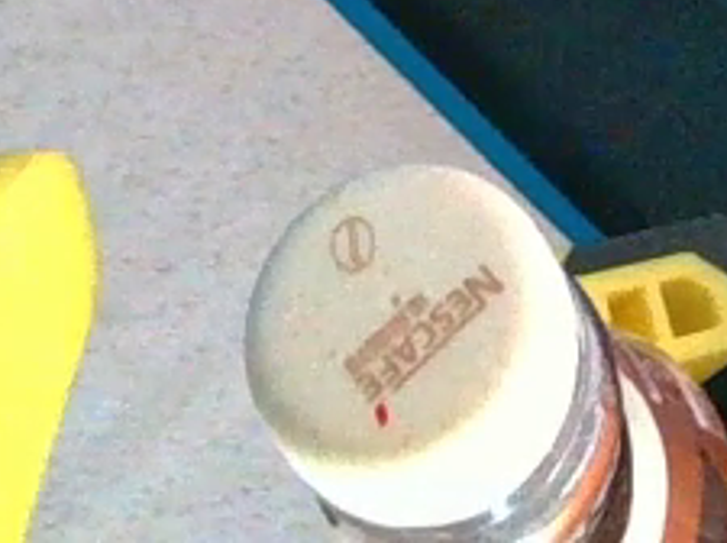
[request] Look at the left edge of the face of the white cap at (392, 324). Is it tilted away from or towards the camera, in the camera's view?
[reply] Away
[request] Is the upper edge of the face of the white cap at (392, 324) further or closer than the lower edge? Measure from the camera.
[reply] Further
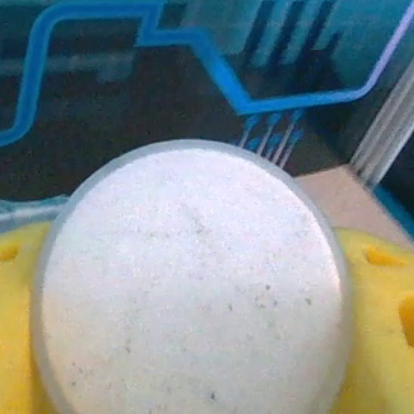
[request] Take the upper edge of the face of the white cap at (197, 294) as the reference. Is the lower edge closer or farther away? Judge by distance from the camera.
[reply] Closer
